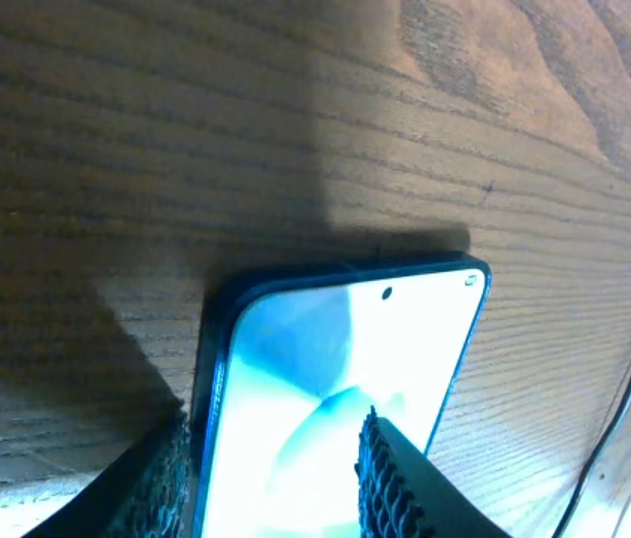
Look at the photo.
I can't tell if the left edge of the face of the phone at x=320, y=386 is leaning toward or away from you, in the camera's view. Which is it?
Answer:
Toward me.
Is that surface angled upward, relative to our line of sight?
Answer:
No.
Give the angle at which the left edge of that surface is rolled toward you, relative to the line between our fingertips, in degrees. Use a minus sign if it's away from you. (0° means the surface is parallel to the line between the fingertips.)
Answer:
31
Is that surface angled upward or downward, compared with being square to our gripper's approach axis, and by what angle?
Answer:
1 deg downward.
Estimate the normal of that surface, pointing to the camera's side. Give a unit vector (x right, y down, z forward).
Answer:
(0.58, 0.40, -0.71)
